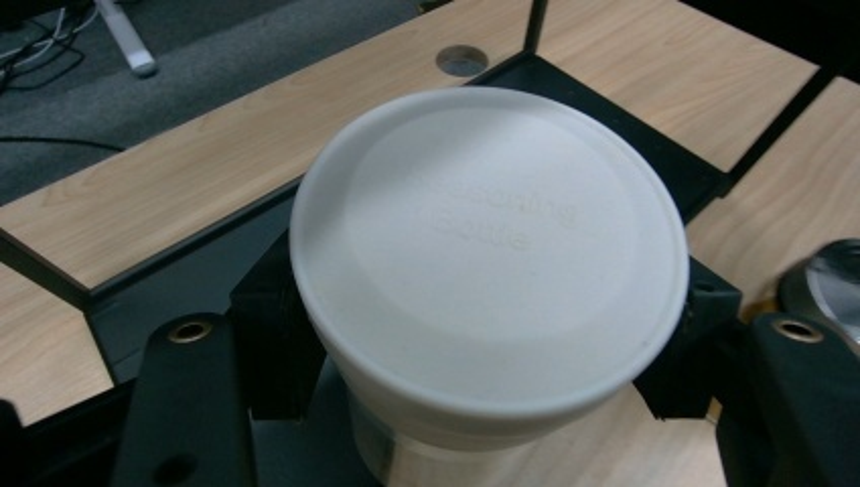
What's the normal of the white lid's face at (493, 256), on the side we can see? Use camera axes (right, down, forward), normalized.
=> x=0.04, y=-0.53, z=-0.85
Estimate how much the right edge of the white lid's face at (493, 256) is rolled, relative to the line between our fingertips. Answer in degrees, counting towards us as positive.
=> -2
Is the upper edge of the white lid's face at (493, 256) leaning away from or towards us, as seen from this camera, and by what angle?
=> Away from us by 31°
